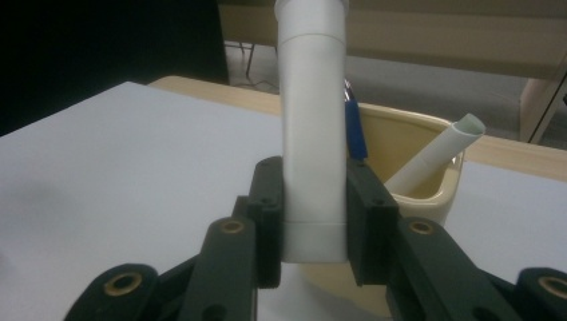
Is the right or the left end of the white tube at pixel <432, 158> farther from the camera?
the left end

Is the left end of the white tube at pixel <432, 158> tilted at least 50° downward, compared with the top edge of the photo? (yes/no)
no

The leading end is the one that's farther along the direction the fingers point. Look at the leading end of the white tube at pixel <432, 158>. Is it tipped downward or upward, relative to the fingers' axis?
downward

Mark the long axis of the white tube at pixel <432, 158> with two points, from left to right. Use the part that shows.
<391, 192> and <479, 119>

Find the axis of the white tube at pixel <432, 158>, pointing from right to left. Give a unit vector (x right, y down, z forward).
[-0.43, 0.62, 0.66]

